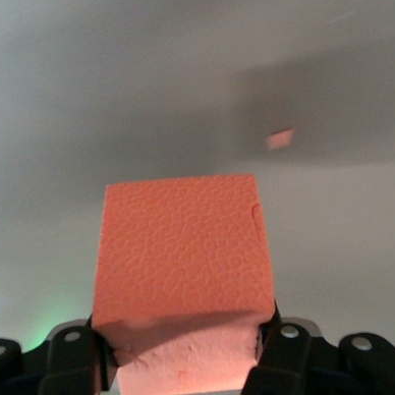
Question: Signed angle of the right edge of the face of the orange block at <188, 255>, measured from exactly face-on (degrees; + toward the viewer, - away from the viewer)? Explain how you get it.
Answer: Normal (right, down, forward): (-0.05, -0.55, -0.83)
Result: 5

